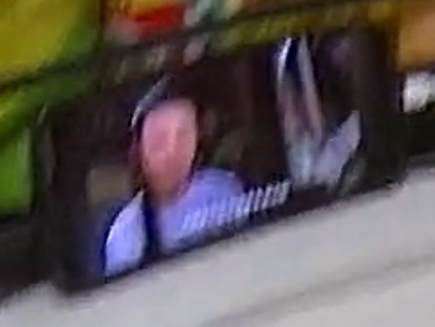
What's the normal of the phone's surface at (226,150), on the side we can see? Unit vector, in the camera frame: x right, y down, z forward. x=0.30, y=-0.13, z=-0.95
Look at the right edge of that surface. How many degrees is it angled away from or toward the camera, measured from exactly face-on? away by 18 degrees
